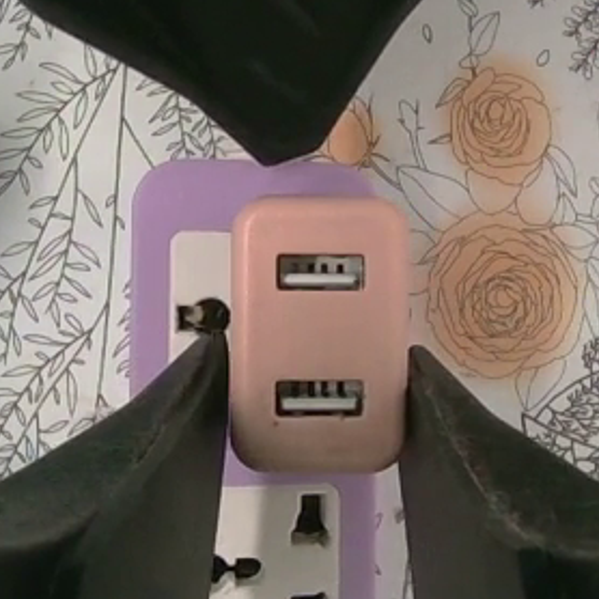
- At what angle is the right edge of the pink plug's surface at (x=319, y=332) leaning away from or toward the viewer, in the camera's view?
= Toward by 2°
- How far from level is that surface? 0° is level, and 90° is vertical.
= 11°
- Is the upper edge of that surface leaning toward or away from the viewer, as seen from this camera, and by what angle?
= Toward by 7°
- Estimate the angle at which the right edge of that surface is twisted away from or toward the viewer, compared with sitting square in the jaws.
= Toward by 2°
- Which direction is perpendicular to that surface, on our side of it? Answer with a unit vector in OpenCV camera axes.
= (-0.05, 0.08, -1.00)
